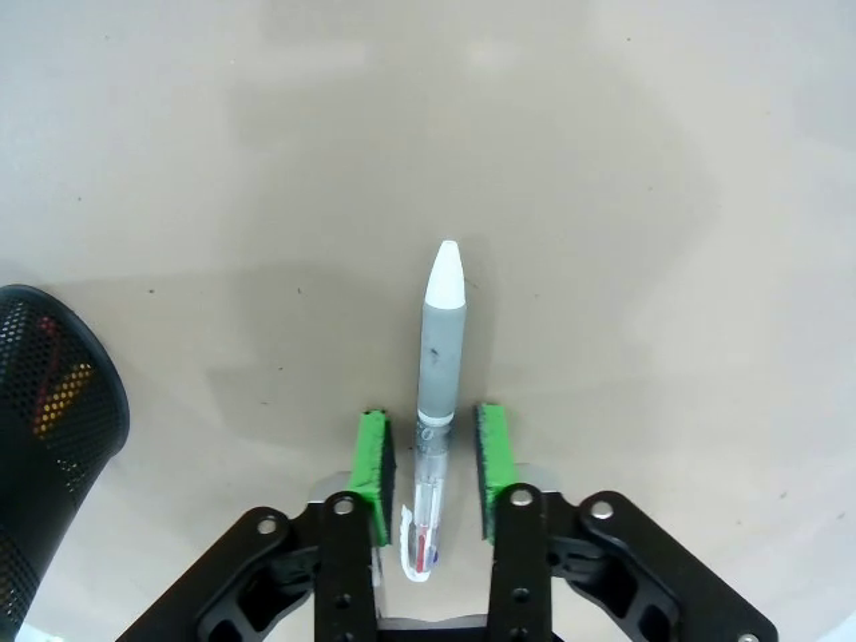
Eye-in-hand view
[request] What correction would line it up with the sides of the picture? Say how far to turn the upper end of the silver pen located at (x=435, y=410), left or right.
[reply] turn it 5 degrees left
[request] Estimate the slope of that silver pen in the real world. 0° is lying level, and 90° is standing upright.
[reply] 1 degree
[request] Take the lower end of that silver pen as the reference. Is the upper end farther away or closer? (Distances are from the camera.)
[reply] closer
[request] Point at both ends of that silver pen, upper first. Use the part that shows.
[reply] (x=451, y=241) and (x=419, y=580)
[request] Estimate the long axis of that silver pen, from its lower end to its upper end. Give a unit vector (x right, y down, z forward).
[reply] (0.06, -0.88, -0.48)
